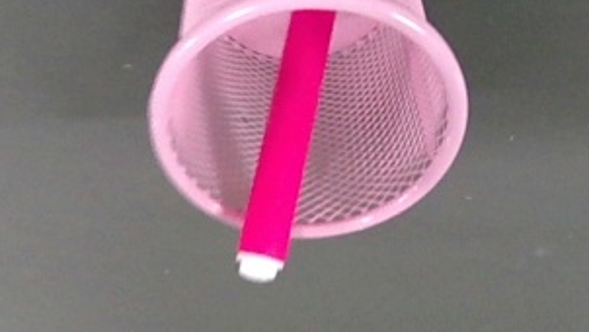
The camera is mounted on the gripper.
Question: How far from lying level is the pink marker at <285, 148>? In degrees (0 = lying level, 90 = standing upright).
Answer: 58°

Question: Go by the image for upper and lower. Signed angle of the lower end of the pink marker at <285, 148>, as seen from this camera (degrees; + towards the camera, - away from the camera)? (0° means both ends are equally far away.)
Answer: 20

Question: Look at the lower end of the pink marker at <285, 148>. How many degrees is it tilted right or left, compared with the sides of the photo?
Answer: 13° left

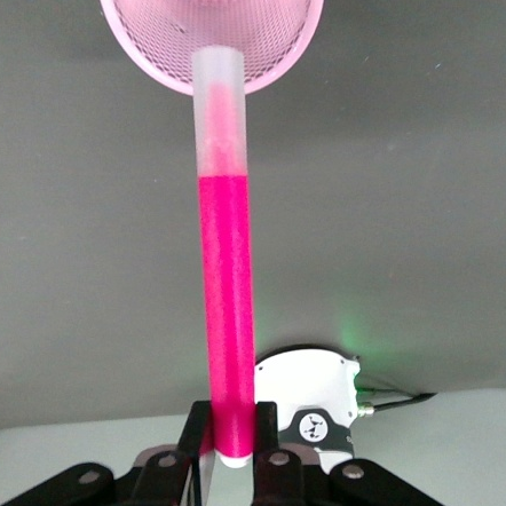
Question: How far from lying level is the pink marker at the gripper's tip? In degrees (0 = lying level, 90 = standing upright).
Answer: 45°

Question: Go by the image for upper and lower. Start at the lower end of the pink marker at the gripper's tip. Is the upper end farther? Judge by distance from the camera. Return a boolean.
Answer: False

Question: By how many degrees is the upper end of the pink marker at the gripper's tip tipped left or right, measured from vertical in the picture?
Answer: 3° left

